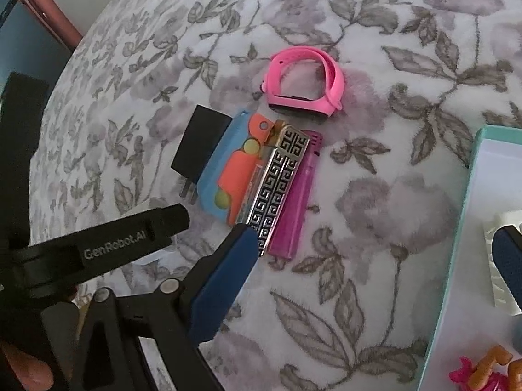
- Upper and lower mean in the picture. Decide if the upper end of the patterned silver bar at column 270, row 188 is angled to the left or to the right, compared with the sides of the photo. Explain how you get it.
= Ends: upper column 295, row 127; lower column 249, row 251
Result: Right
